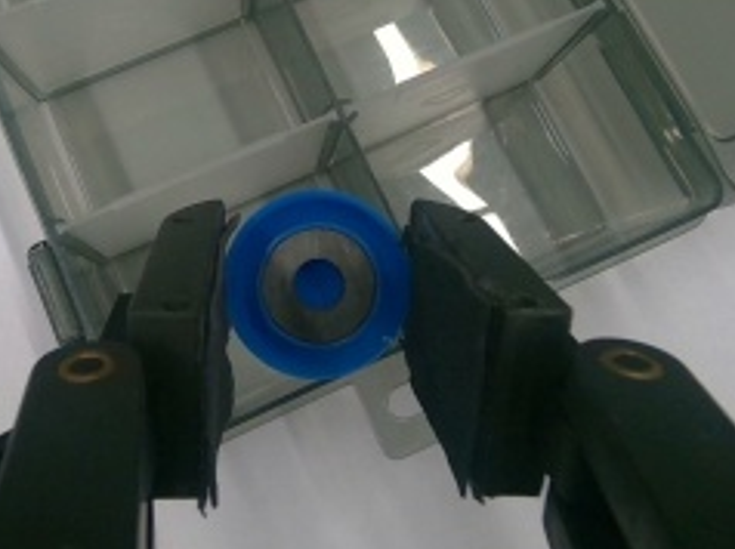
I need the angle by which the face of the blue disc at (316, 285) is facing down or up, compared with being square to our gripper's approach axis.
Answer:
14 deg up
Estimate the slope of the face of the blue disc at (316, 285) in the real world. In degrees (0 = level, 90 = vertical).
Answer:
16 deg
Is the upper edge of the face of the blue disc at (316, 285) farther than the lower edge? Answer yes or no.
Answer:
No
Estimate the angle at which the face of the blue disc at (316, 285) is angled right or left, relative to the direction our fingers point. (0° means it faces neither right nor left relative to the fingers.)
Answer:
3 deg left
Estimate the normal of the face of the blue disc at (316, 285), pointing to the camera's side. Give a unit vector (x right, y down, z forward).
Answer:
x=0.12, y=0.16, z=-0.98
